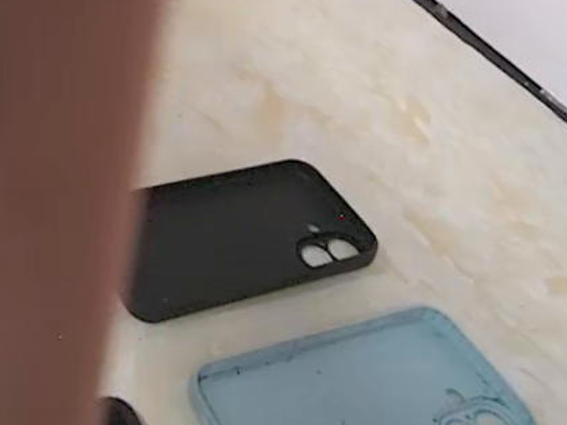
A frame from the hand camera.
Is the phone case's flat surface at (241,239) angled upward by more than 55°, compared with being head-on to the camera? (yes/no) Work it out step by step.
Normal (right, down, forward): [0.30, -0.67, -0.67]
Result: no
